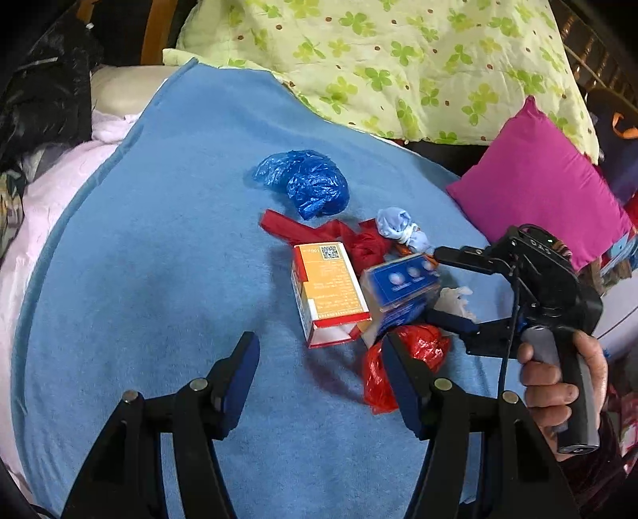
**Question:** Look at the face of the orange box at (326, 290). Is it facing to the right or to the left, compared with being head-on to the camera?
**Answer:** Right

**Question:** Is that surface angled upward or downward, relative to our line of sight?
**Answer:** Up

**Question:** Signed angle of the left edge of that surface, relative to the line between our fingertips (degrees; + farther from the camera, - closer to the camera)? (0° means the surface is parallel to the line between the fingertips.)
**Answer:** -11

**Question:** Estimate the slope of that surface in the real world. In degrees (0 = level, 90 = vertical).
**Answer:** 8°

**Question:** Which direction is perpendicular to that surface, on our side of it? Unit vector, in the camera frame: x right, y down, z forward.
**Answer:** (0.20, -0.58, -0.79)

